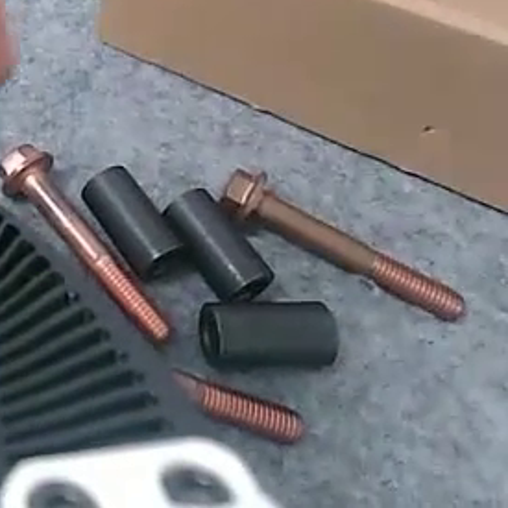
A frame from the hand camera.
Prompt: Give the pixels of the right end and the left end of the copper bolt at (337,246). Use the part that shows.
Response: (463,313) and (225,187)

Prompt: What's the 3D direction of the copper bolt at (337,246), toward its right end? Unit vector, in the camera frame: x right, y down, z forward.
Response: (0.86, 0.47, 0.19)

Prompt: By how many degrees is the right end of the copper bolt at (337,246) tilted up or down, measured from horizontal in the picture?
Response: 28° down

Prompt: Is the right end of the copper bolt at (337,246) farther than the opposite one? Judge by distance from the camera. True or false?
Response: true

